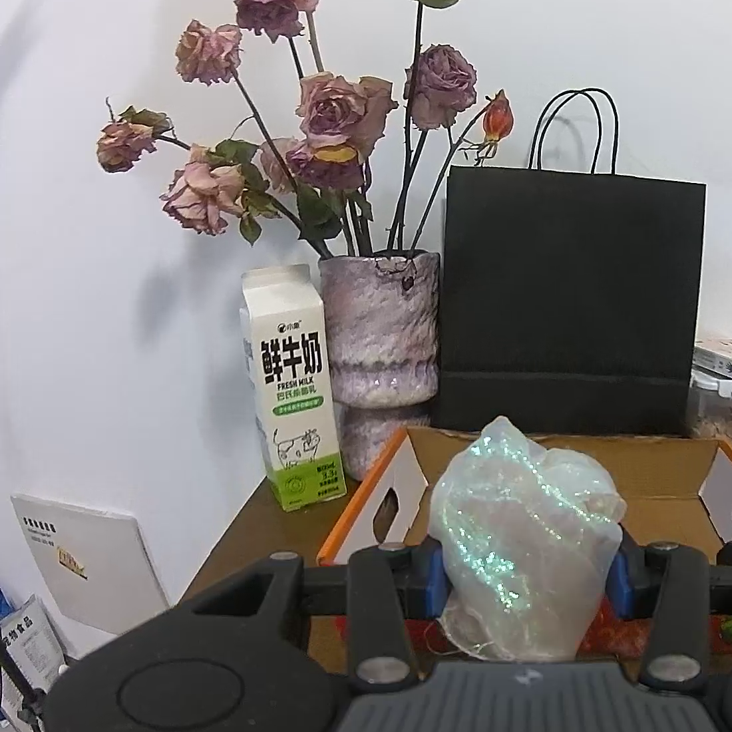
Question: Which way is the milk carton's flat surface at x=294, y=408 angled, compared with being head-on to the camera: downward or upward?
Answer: down

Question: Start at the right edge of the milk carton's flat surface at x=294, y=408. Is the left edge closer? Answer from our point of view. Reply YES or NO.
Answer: YES

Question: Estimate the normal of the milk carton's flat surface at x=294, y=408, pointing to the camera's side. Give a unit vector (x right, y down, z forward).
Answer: x=0.38, y=0.20, z=-0.90

